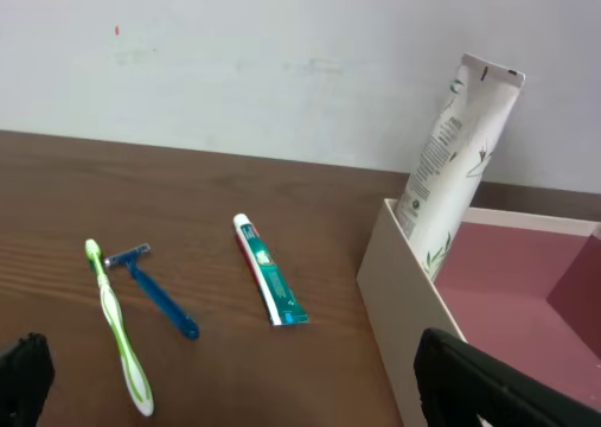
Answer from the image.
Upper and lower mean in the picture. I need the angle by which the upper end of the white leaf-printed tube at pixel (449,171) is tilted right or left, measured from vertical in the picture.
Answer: 23 degrees right
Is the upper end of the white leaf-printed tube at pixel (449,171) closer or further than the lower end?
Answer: closer
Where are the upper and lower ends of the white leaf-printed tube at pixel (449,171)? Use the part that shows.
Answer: (497,59) and (407,269)
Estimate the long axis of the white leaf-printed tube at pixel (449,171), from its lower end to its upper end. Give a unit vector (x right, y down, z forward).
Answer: (0.22, -0.88, -0.42)
